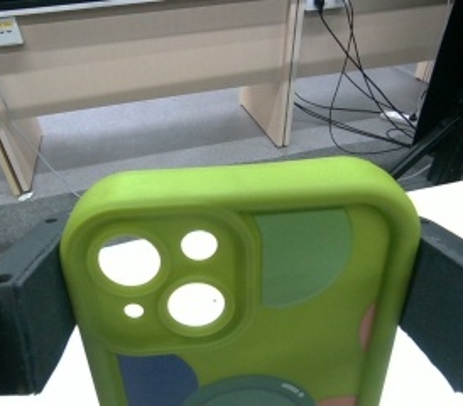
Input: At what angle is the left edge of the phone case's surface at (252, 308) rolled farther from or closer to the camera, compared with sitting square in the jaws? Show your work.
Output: Normal (right, down, forward): [0.10, 0.31, -0.94]
Line between the fingertips: [1.00, 0.00, 0.09]
Result: 1 degree closer to the camera
